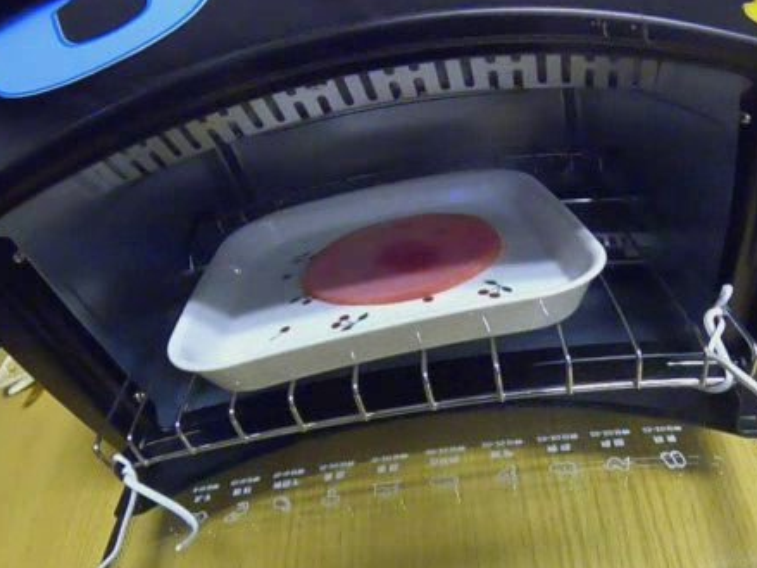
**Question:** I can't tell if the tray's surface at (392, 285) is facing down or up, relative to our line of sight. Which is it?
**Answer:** up

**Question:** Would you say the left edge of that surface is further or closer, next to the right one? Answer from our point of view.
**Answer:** further

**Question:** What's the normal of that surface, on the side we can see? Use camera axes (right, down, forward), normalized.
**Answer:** [-0.28, -0.81, -0.52]

